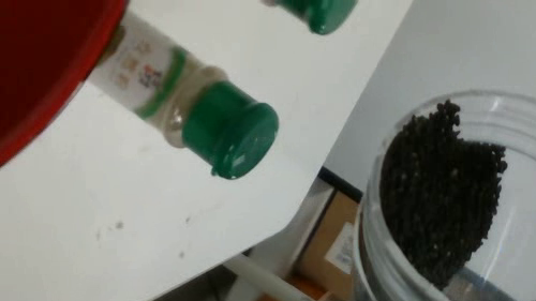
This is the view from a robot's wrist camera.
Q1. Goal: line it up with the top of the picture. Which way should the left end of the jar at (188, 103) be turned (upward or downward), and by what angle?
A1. turn it 35° down

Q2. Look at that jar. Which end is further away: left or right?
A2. left

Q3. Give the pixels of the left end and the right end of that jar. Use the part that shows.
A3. (104, 45) and (264, 156)

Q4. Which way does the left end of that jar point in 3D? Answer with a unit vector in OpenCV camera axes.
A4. x=-0.79, y=-0.54, z=0.29

